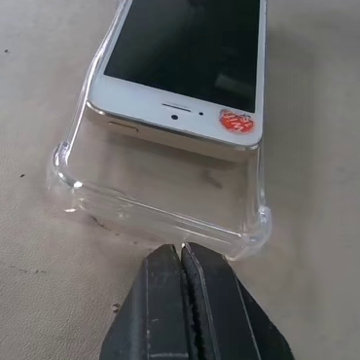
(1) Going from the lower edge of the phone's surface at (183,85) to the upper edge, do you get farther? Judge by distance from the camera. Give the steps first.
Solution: Normal (right, down, forward): [0.21, -0.60, -0.77]
Result: Yes
